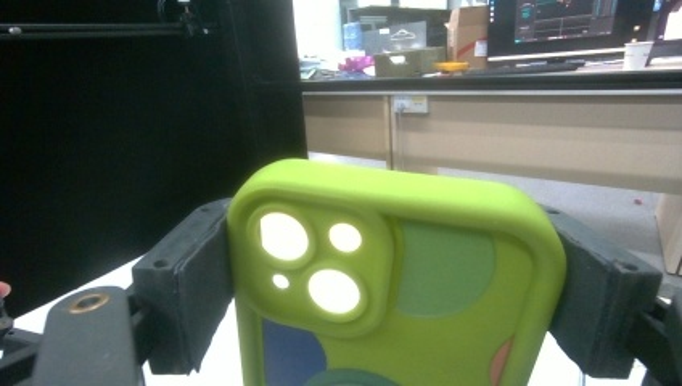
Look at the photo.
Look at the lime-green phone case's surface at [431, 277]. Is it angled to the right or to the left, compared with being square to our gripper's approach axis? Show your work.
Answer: Normal (right, down, forward): x=-0.18, y=0.29, z=-0.94
Fingers: x=0.00, y=-0.31, z=0.95
Result: left
